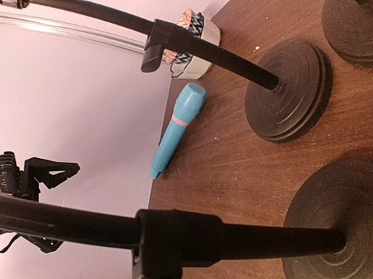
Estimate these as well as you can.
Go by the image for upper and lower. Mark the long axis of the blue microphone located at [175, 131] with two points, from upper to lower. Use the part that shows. [198, 85] and [152, 178]
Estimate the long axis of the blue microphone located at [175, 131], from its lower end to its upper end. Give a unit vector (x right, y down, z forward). (0.38, -0.69, -0.62)
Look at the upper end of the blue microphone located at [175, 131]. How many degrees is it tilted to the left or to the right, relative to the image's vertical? 27° to the right
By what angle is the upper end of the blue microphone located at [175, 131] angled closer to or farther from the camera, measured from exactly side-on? 40° closer to the camera
